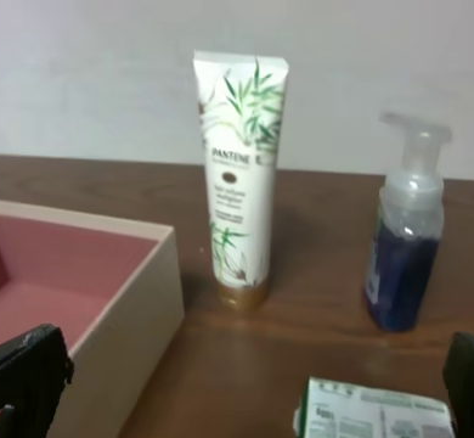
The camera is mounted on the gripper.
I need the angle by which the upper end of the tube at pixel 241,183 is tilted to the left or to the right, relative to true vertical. 2 degrees right.
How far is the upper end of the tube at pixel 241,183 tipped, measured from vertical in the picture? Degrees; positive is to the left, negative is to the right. -1
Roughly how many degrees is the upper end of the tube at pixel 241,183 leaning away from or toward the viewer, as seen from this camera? 25 degrees toward.
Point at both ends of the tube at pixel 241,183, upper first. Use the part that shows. 244,52 and 239,309
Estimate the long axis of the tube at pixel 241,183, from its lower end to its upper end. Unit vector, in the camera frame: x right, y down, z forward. [0.01, -0.89, -0.46]
